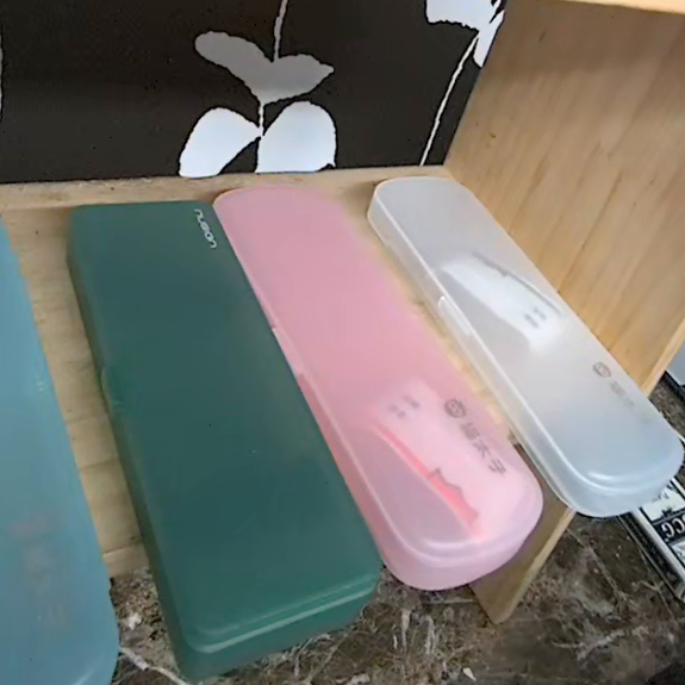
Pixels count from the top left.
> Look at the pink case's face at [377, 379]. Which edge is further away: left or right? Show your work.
Normal (right, down, forward): (0.26, -0.70, -0.67)
Result: right
